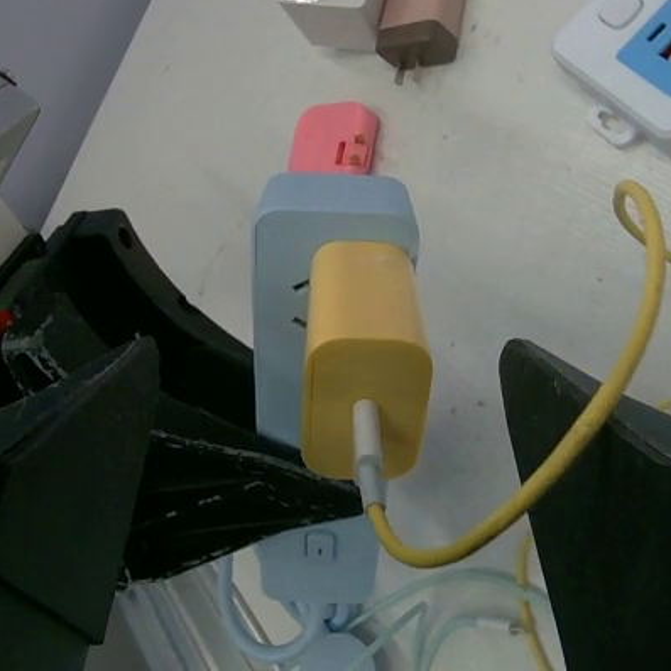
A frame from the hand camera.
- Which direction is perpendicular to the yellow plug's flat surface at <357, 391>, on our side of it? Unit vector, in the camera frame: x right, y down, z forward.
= [-0.06, 0.53, -0.85]
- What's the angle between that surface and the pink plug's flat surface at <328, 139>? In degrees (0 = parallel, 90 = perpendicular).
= 51 degrees.
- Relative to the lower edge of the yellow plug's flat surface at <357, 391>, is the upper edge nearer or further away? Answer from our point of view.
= Nearer.
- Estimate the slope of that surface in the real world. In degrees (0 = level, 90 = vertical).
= 52 degrees.
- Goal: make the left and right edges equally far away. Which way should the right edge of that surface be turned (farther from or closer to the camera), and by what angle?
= Turn it farther from the camera by 2 degrees.
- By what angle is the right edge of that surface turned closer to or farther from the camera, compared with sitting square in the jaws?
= Closer to the camera by 3 degrees.
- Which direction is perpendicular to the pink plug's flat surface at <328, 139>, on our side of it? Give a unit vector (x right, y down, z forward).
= [-0.62, -0.12, -0.78]
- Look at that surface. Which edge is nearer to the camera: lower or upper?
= The lower edge.
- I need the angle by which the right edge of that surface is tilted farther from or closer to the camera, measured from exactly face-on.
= Closer to the camera by 42 degrees.
